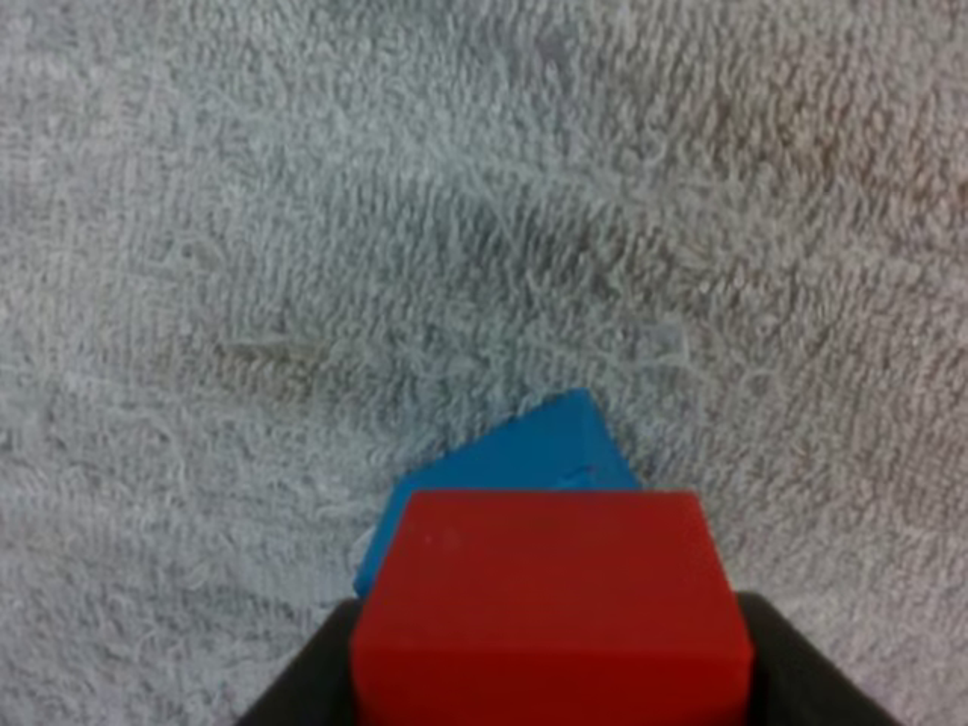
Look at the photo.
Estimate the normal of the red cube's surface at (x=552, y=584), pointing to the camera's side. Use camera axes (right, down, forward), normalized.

x=-0.03, y=-0.92, z=-0.39

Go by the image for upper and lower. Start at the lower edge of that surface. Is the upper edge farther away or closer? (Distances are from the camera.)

Farther away

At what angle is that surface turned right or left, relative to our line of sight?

0 degrees

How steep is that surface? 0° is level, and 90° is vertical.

86 degrees

